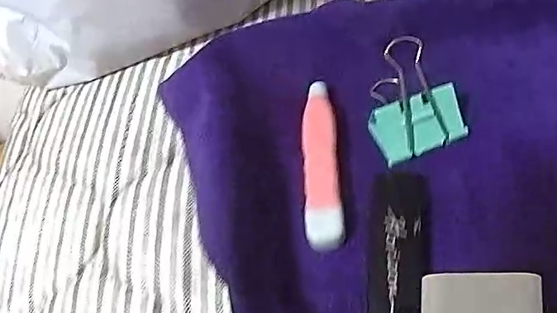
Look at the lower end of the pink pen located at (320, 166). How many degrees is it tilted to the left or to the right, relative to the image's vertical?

right by 2°

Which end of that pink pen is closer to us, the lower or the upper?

lower

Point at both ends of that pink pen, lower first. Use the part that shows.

(325, 251) and (318, 81)

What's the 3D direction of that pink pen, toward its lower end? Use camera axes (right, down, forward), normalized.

(-0.01, 0.80, -0.60)

